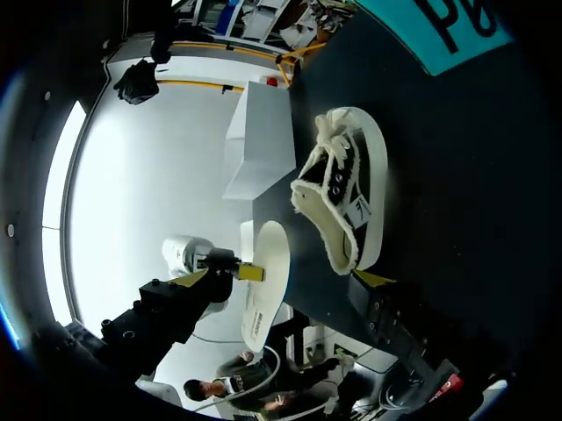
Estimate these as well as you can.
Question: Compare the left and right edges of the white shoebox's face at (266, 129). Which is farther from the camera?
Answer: Right

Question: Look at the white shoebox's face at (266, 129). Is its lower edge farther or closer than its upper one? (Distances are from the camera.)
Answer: Closer

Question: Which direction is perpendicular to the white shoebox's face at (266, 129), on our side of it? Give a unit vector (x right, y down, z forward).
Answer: x=0.44, y=-0.17, z=-0.88

